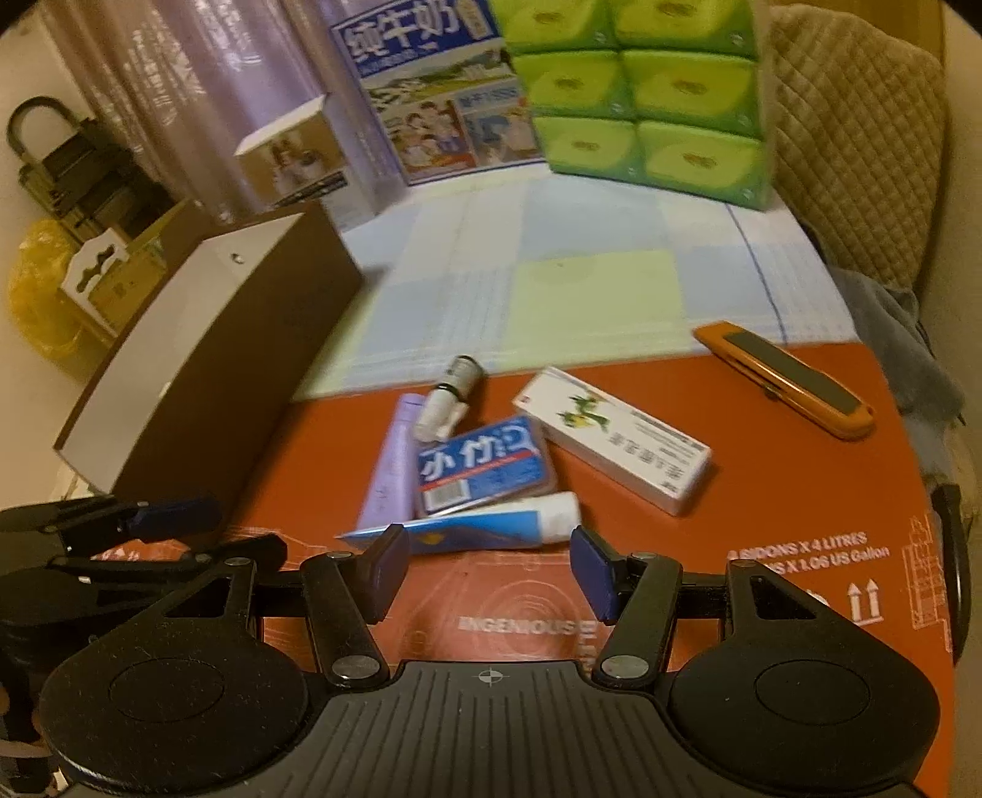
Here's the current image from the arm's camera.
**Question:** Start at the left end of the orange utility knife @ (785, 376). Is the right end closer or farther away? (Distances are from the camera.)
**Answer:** Closer

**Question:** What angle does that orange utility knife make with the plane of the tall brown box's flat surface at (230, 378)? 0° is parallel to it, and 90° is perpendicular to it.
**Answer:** 56 deg

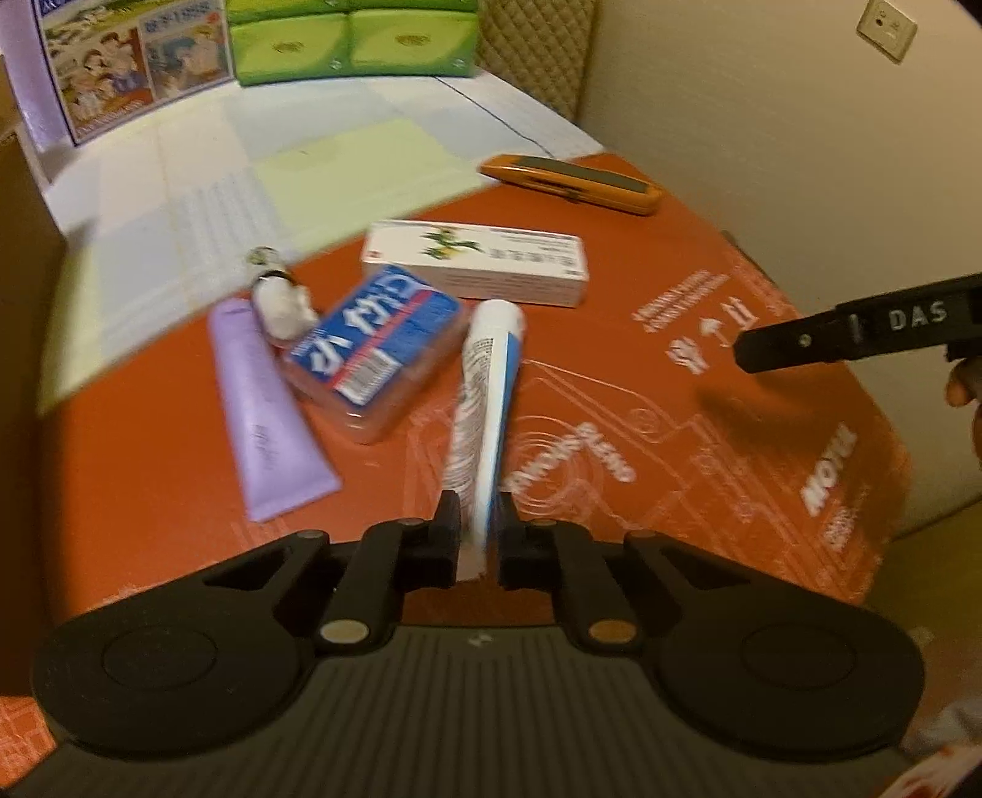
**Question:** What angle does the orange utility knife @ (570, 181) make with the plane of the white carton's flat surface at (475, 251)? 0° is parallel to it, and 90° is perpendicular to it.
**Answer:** 1 deg

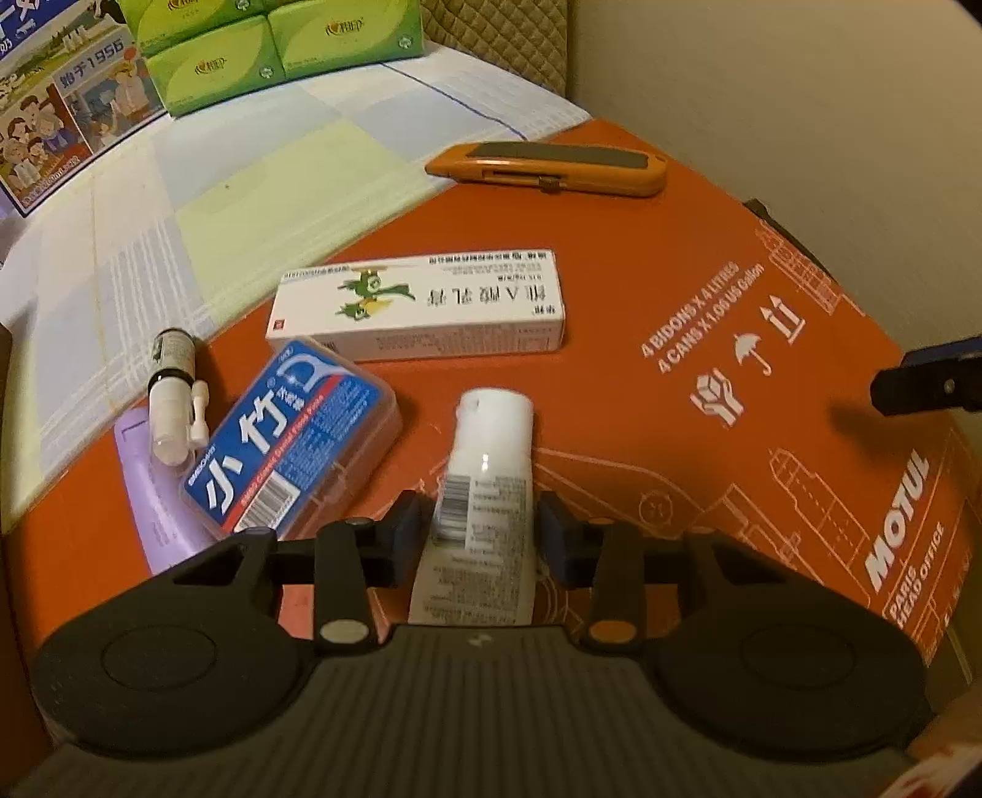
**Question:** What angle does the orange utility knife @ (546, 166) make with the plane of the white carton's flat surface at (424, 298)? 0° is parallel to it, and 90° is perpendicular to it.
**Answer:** 1 deg

